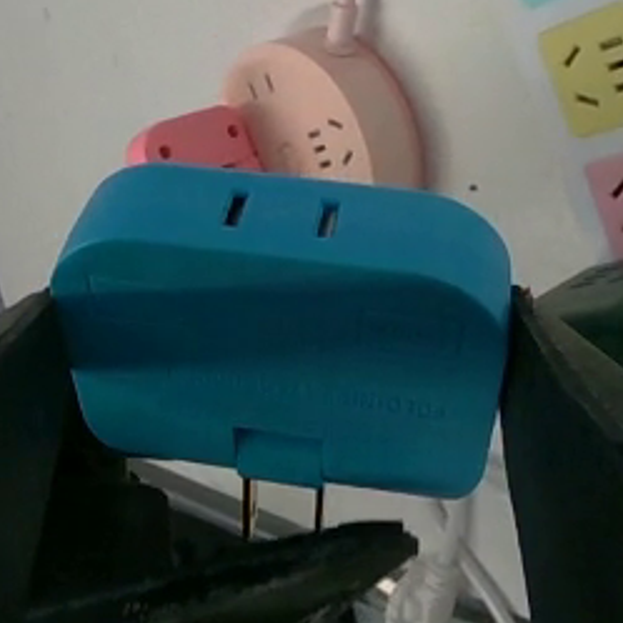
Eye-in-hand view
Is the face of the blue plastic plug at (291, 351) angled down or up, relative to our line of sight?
down
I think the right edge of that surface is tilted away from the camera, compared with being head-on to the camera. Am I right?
no
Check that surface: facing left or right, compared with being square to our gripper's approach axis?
left
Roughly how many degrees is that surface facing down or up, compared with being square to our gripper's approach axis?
12 degrees up
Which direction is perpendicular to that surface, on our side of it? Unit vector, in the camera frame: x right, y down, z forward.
x=-0.17, y=0.70, z=-0.70
